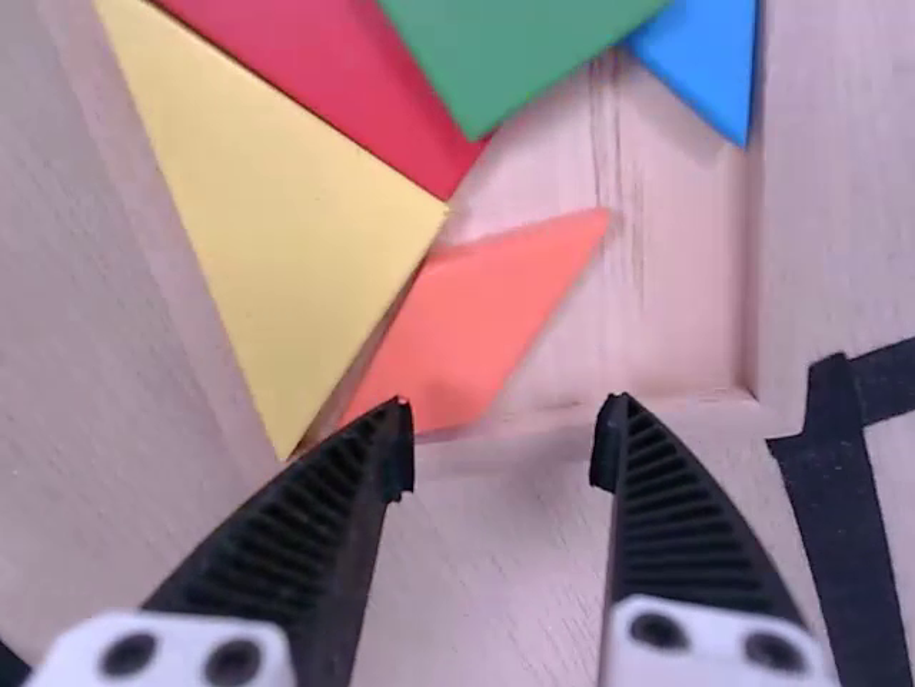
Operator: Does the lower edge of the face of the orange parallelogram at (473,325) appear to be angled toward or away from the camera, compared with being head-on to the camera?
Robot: away from the camera
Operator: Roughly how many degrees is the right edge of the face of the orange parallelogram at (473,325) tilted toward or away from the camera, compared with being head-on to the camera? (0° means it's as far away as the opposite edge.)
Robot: 0 degrees
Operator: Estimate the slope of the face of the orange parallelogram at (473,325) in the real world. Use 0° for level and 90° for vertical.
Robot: 2 degrees
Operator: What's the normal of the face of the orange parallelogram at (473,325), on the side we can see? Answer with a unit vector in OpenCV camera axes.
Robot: (-0.02, 0.46, -0.89)
